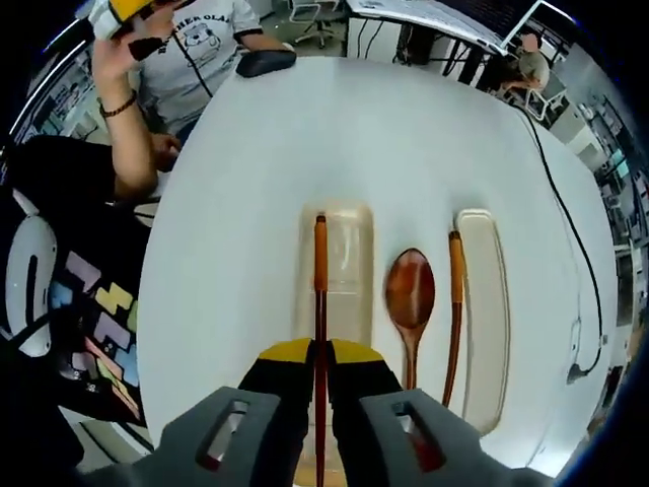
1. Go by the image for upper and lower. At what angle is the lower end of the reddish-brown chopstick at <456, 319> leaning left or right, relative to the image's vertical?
3° left
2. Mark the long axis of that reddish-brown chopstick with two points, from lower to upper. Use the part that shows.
<444, 406> and <453, 230>
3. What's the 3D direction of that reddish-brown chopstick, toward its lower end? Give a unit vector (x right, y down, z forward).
[-0.07, 0.96, -0.27]
